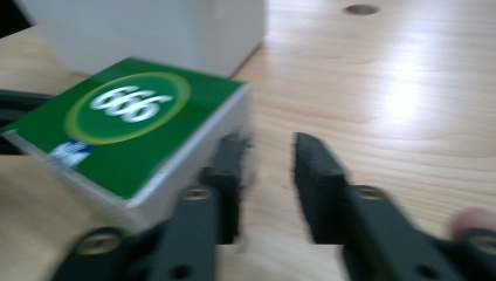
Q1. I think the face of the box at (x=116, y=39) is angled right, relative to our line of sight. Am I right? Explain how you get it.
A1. Normal (right, down, forward): (-0.39, 0.67, -0.63)
Result: no

